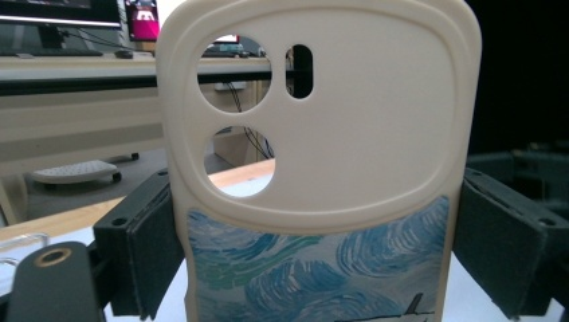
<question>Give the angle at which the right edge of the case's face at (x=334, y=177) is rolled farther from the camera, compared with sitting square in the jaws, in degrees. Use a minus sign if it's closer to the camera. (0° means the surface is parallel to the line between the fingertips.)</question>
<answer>2</answer>
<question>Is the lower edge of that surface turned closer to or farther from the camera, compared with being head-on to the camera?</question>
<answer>Farther from the camera</answer>
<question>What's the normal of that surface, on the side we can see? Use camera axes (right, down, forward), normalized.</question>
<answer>(0.04, 0.21, -0.98)</answer>
